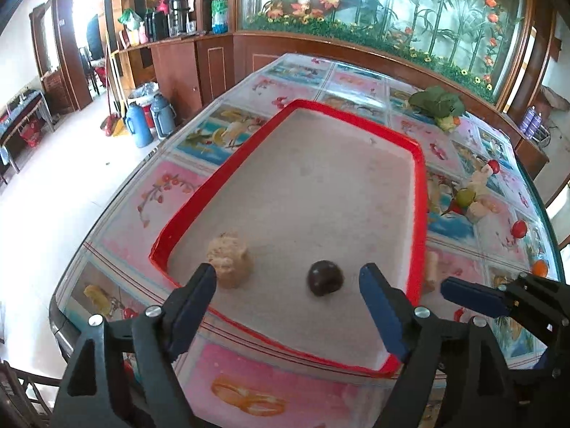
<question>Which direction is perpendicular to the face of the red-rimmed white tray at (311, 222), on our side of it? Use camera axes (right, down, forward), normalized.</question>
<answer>(0.09, -0.57, -0.81)</answer>
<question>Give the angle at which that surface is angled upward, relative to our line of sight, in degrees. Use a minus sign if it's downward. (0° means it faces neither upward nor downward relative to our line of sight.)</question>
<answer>33</answer>
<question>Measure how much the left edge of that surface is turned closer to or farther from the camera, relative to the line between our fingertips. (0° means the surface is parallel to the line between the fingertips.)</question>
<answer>5 degrees closer to the camera</answer>
